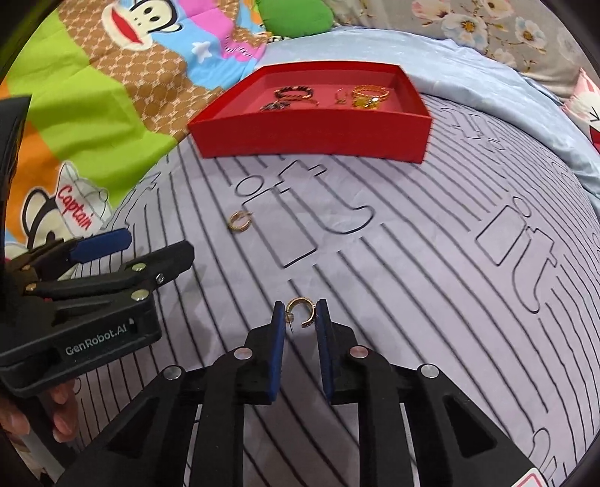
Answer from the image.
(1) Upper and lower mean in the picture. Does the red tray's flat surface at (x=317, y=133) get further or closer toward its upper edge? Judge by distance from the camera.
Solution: Closer.
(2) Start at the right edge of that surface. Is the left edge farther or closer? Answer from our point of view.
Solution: Farther.
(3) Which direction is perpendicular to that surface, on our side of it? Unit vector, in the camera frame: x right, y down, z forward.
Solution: x=-0.22, y=0.84, z=-0.50
